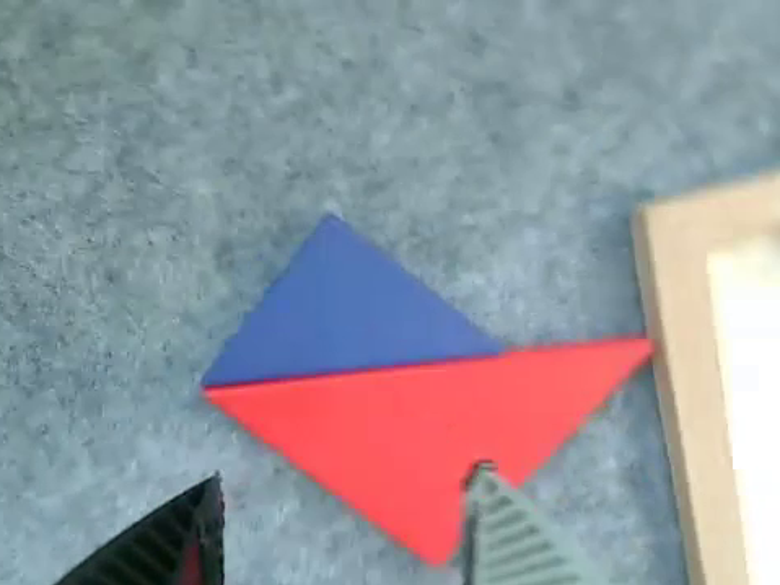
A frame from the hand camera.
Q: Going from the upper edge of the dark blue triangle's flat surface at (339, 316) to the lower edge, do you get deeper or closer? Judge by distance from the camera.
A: deeper
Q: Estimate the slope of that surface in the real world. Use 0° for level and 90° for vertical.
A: 1°
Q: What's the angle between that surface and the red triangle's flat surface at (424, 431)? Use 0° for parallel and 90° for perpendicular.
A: 4°
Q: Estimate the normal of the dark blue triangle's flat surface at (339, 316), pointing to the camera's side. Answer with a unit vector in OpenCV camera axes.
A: [0.03, 0.12, -0.99]
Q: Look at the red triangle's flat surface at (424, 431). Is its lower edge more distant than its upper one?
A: yes
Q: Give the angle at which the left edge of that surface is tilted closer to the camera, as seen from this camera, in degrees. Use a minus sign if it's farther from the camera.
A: 5
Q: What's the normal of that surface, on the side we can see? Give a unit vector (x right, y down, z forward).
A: [0.05, 0.19, -0.98]
